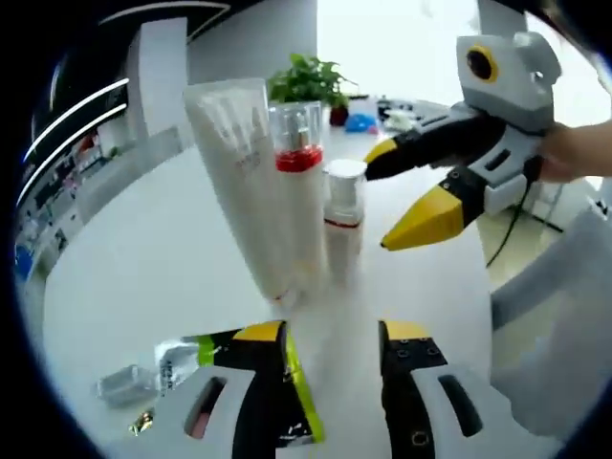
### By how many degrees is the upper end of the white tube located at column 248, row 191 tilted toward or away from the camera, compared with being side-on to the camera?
toward by 31 degrees

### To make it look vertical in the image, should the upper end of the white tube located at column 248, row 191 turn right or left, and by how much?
turn it right by 13 degrees

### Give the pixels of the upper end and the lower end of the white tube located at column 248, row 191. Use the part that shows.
column 229, row 74 and column 284, row 307

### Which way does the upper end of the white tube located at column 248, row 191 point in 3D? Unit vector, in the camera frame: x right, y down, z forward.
[-0.11, -0.81, -0.57]

